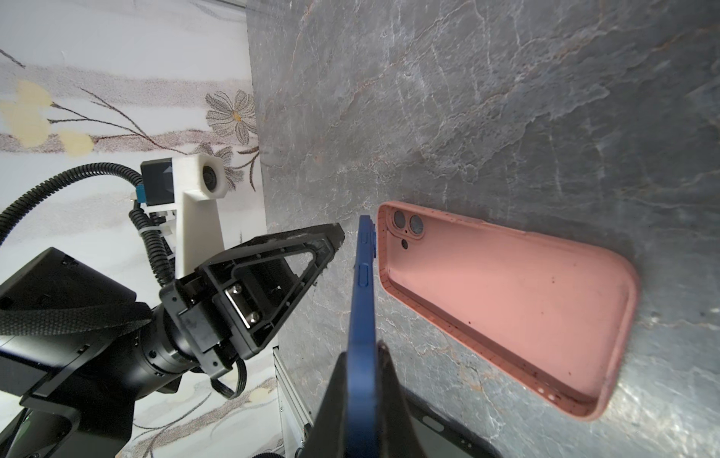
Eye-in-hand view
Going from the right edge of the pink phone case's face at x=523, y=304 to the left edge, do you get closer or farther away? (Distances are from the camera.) farther away
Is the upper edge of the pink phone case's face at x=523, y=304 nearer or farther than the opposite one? nearer
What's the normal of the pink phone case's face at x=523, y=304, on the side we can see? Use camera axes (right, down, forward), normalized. (-0.82, 0.16, -0.56)
